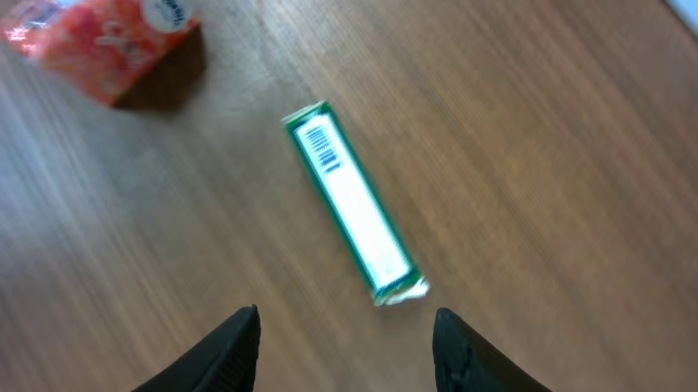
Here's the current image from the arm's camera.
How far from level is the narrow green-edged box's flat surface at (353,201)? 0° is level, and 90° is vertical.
1°
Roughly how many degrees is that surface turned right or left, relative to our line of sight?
right by 4°
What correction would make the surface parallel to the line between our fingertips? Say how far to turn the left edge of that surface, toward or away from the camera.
turn it away from the camera by 3°
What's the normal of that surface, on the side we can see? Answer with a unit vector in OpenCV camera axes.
x=0.06, y=-0.12, z=-0.99
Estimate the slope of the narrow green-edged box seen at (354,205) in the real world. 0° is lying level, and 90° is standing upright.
0°
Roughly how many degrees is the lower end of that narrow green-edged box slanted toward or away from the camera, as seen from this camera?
toward by 3°
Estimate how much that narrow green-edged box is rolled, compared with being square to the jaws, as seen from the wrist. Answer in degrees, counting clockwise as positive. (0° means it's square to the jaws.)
-32
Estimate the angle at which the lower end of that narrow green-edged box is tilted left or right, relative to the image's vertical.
right by 28°
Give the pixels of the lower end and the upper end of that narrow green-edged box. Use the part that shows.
(407,304) and (303,108)
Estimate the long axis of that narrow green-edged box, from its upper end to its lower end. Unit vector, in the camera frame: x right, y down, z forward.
x=0.47, y=0.88, z=-0.08
